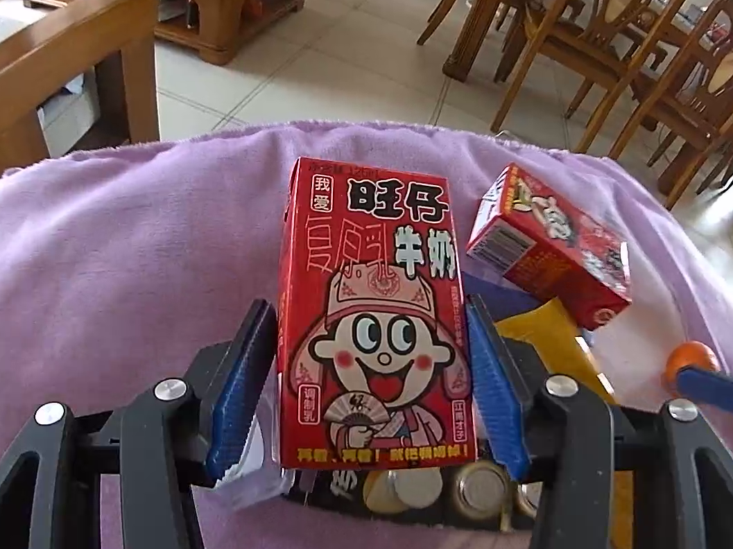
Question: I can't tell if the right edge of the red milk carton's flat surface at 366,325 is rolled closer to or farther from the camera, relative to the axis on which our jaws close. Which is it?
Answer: Farther

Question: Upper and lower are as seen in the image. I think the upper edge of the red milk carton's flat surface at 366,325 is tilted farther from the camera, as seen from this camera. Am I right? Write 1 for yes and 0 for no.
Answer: 1

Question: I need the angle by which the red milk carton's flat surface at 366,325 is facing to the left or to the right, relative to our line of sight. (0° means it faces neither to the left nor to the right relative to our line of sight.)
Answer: Right by 10 degrees

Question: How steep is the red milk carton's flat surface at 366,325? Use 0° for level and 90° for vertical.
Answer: 10 degrees

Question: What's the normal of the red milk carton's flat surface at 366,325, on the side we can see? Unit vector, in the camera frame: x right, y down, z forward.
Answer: [0.16, -0.35, -0.92]

